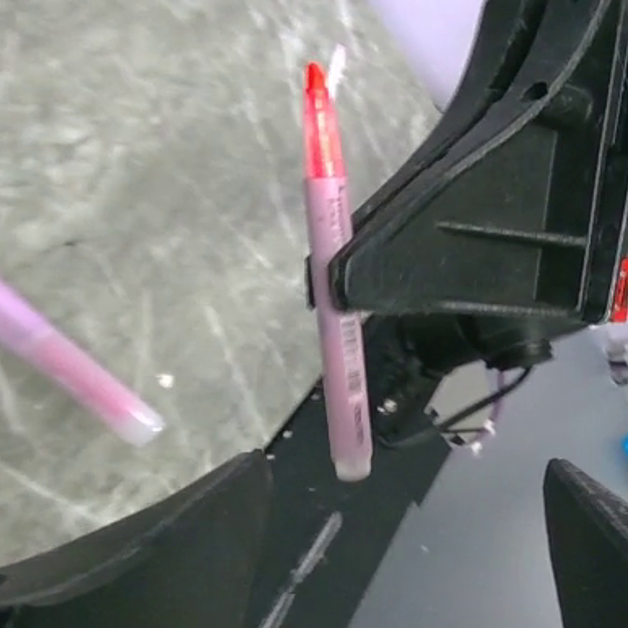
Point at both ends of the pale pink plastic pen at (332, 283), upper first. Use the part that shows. (310, 64) and (353, 481)
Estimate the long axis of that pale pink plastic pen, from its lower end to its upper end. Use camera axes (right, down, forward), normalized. x=-0.10, y=-0.97, z=-0.21
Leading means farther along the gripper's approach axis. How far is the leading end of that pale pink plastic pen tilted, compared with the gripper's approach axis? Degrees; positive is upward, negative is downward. 59
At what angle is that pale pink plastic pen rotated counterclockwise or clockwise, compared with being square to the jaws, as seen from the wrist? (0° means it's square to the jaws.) 4° CCW
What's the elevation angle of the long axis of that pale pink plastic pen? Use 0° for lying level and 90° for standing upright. 24°
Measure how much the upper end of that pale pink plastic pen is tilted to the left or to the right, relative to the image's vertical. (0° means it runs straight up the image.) 6° left
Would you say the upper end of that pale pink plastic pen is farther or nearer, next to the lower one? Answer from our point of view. nearer
